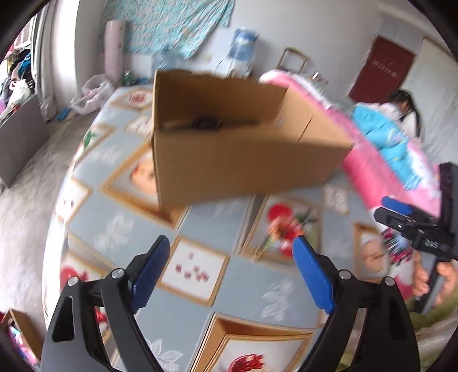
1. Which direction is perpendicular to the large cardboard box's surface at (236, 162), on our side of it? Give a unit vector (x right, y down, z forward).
(0.29, 0.80, -0.52)
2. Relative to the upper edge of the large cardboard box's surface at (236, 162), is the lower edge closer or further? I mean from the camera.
Further
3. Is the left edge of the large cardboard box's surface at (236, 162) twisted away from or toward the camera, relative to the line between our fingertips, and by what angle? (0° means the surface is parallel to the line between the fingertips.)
17° toward
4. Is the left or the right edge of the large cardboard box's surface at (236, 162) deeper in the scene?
Right
